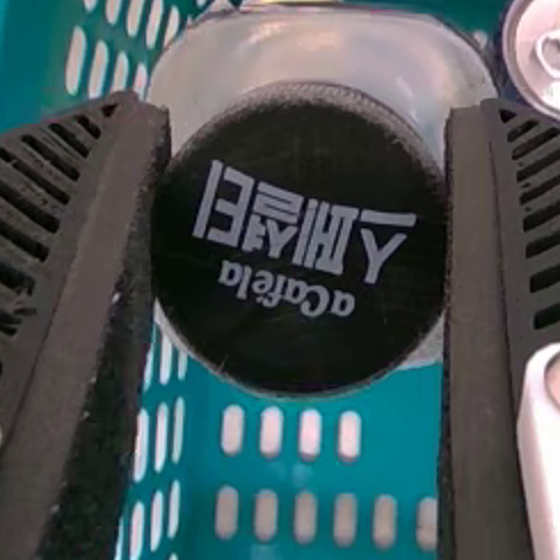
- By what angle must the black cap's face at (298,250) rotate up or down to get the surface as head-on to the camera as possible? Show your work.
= Normal (right, down, forward): x=-0.13, y=0.25, z=-0.96
Result: Turn it up by 13°
